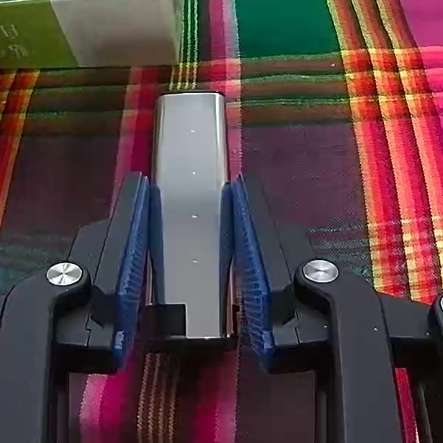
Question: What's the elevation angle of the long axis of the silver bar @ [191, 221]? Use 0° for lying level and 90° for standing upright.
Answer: 5°

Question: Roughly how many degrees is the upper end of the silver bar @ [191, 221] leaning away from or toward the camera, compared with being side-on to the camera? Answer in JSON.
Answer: {"direction": "away", "degrees": 27}

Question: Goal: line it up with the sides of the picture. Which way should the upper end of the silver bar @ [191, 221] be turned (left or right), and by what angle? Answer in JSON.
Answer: {"turn": "none", "degrees": 0}

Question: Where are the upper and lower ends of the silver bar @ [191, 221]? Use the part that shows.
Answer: [192, 93] and [190, 348]

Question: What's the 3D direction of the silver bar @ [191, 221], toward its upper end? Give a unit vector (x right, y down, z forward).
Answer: (-0.03, -0.91, 0.42)

